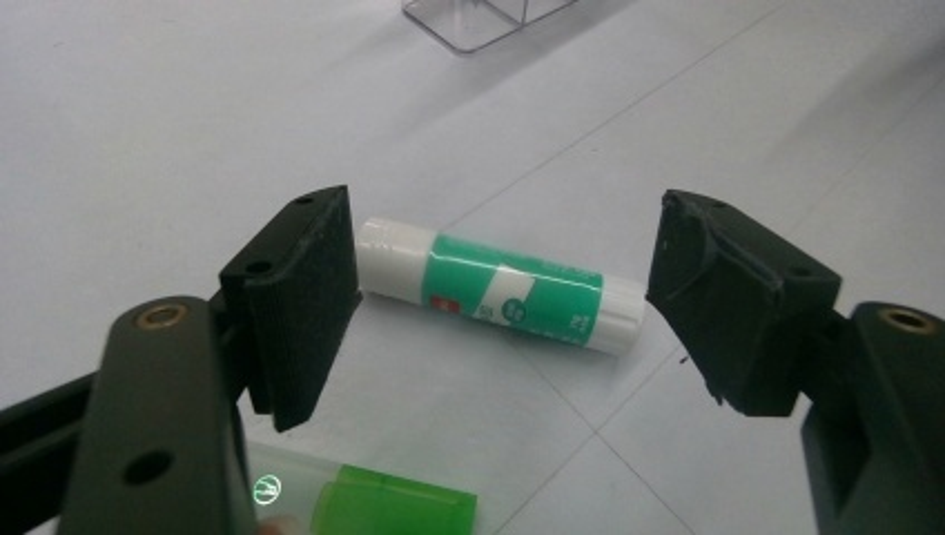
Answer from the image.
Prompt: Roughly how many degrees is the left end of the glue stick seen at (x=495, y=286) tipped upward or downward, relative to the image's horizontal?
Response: Upward by 14 degrees.

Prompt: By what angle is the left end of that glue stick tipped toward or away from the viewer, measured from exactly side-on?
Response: Away from the viewer by 3 degrees.

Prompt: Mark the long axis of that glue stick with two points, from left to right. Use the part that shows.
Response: (x=353, y=250) and (x=640, y=323)

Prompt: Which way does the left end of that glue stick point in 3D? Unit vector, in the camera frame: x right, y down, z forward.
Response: x=-0.96, y=-0.24, z=0.11

